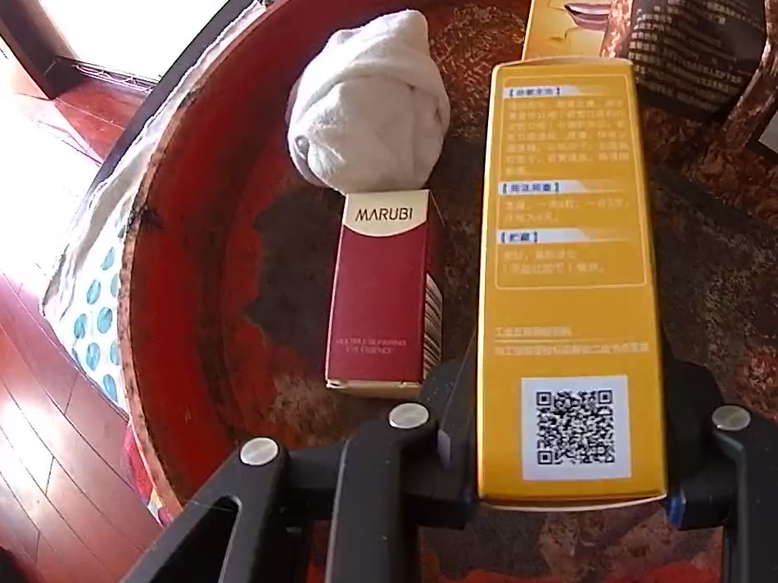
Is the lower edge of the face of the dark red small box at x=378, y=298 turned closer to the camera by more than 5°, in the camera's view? Yes.
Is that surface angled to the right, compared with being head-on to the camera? No.
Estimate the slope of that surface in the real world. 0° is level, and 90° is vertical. 2°.
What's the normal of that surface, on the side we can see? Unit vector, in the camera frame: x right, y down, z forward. (-0.29, -0.31, -0.91)
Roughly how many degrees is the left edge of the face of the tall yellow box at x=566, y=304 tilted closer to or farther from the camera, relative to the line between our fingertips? 0°.
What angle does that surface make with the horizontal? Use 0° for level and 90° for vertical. 5°.
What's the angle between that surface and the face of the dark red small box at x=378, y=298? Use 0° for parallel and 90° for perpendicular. 4°.
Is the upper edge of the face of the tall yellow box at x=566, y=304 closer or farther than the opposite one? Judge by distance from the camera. Farther.
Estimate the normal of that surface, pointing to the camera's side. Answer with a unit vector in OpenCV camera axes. (-0.31, -0.26, -0.91)
